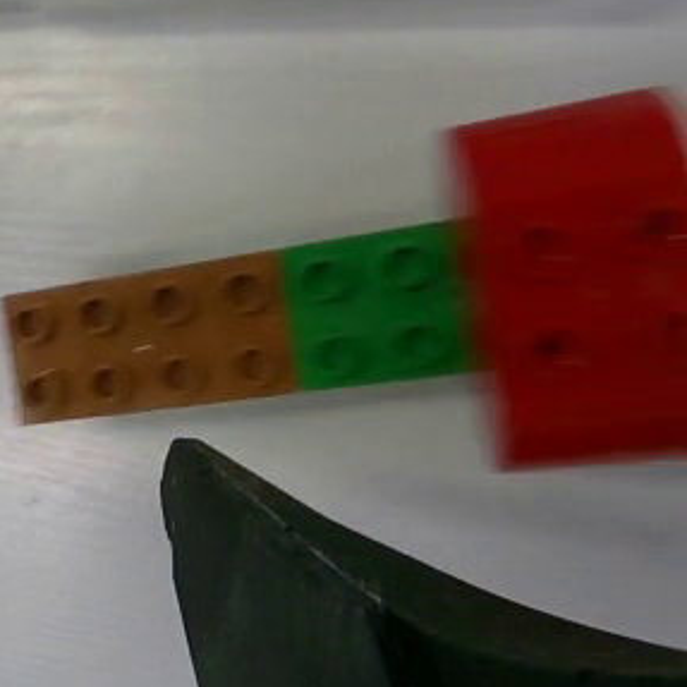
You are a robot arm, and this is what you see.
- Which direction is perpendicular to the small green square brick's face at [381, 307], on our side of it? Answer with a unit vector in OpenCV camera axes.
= [0.03, 0.19, -0.98]
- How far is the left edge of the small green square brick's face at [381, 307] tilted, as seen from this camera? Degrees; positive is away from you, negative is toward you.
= -4
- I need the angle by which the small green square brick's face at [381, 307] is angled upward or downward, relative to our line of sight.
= Downward by 9°.
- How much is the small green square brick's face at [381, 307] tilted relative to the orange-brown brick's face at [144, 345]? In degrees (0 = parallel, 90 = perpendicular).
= 5°.
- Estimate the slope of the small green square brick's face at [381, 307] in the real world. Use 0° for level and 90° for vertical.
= 5°.
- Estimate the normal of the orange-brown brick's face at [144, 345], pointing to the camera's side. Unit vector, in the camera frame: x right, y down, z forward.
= [-0.05, 0.14, -0.99]
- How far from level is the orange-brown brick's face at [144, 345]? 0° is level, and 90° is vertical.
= 5°.
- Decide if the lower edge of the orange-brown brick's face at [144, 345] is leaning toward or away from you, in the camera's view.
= Away from me.
